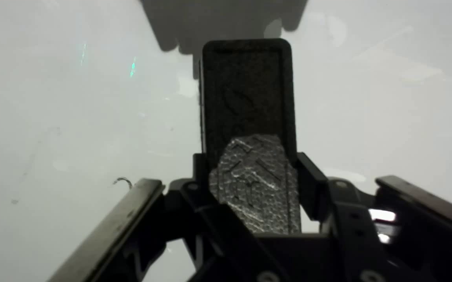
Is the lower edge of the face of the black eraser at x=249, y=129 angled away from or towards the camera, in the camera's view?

Towards

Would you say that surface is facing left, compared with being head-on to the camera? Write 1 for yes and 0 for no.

0

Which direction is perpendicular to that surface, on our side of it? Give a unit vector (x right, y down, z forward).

[0.12, -0.15, -0.98]

